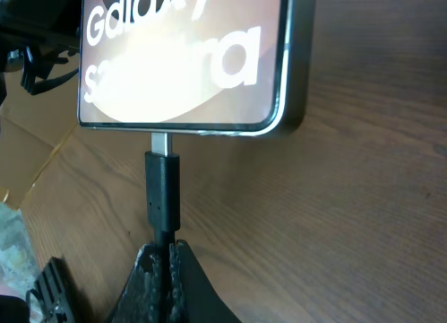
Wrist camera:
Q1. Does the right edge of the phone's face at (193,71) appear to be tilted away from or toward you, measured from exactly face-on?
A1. Toward me.

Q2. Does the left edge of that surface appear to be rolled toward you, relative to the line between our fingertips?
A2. No.

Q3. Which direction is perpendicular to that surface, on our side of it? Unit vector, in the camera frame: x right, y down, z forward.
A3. x=-0.56, y=0.00, z=-0.83

